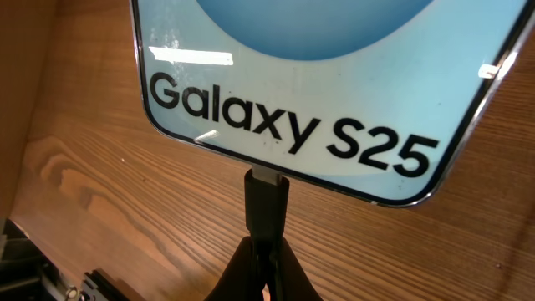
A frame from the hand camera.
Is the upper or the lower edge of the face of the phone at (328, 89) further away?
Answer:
lower
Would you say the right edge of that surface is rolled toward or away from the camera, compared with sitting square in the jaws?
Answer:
toward
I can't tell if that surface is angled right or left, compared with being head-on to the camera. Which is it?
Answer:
left
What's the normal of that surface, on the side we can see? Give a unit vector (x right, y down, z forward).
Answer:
[-0.37, 0.37, -0.86]
